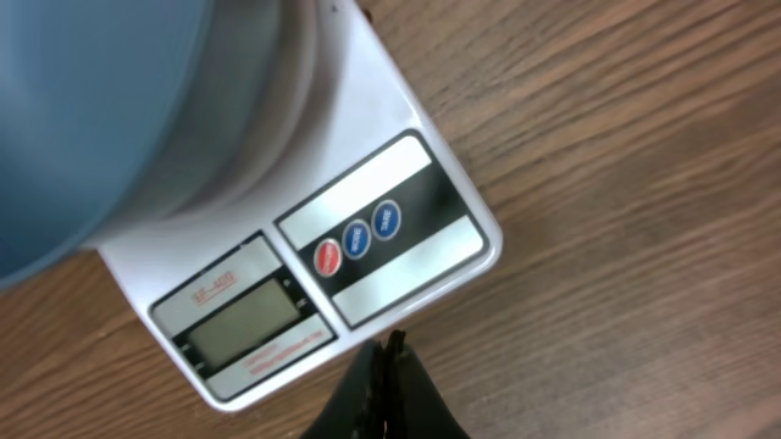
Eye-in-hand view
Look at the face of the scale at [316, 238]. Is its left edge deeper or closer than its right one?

Deeper

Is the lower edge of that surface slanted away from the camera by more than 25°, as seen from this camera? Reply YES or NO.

NO

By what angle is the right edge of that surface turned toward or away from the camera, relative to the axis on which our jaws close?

6° toward the camera

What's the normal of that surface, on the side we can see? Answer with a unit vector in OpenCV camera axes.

x=-0.11, y=0.18, z=-0.98

